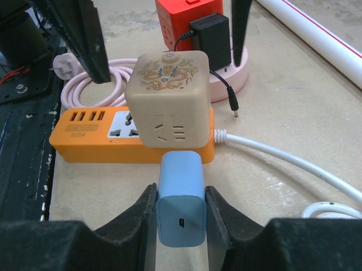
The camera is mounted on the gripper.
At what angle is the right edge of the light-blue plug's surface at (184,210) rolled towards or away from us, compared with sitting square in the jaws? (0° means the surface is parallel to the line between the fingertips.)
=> 1 deg away from us.
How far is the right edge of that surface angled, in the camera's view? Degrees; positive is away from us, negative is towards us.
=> 0
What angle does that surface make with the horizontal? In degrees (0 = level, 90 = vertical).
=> 68 deg.
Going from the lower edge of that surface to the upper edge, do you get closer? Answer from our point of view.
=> Yes.
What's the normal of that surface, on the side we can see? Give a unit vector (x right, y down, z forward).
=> [-0.01, 0.47, -0.88]
